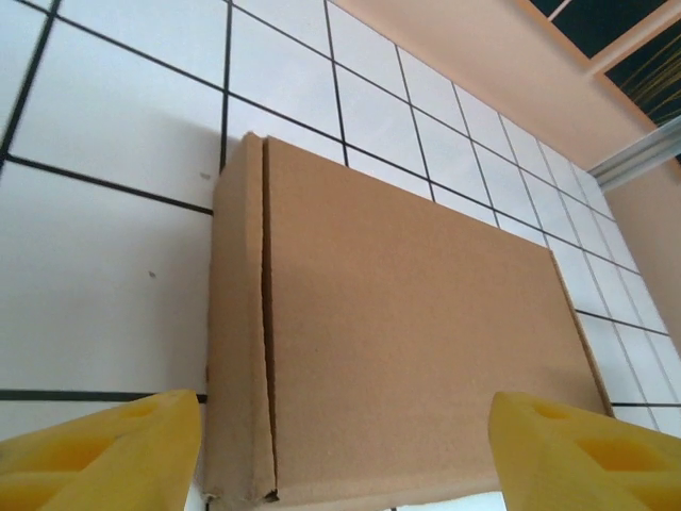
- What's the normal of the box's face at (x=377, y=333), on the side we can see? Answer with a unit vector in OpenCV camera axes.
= x=0.58, y=-0.42, z=-0.69
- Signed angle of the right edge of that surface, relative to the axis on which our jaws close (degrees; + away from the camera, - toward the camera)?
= 36
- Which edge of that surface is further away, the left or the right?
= Right.
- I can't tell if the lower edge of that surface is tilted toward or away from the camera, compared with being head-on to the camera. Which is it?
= Toward.
